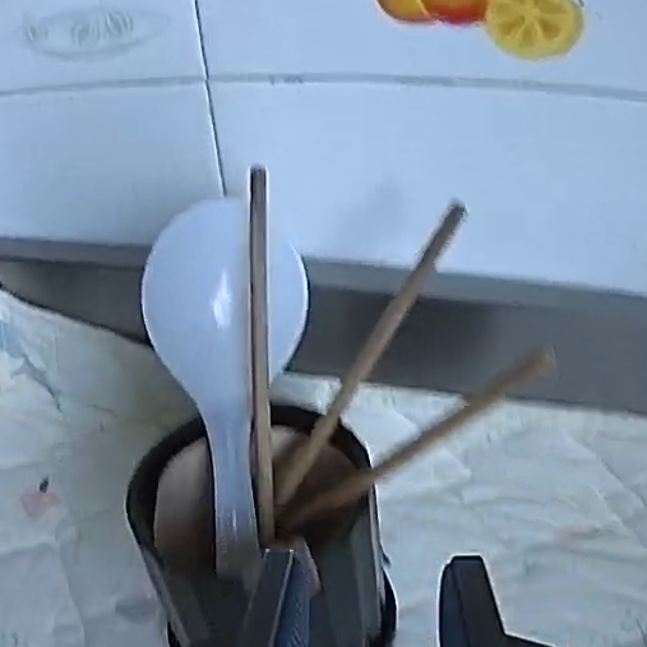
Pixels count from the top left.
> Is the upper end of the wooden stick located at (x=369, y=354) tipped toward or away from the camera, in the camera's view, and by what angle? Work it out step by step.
Ends: upper (x=462, y=204); lower (x=275, y=505)
Axis, lower to upper (right, down, forward): (0.52, -0.85, -0.11)
Result: 7 deg toward the camera
